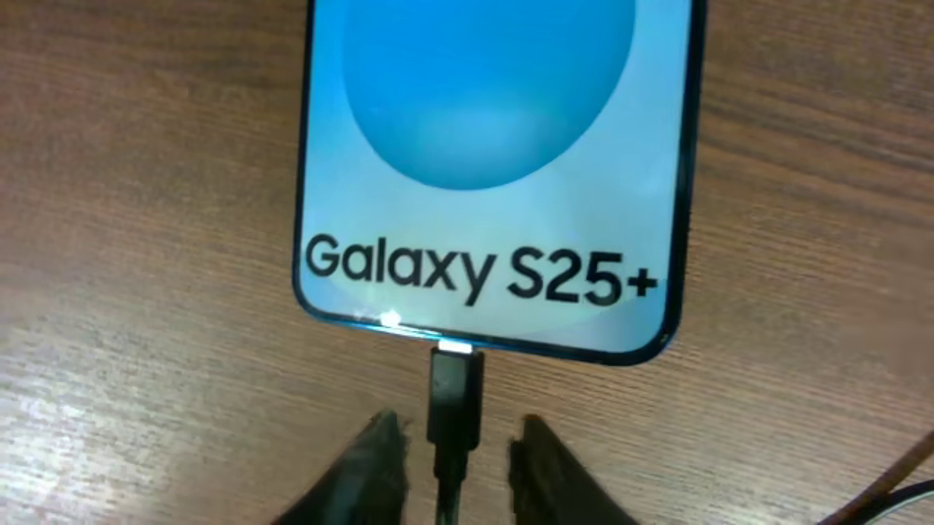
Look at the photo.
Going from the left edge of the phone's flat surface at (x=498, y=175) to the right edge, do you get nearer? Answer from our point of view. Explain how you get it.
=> Normal (right, down, forward): x=-0.30, y=0.02, z=-0.95
Result: Yes.
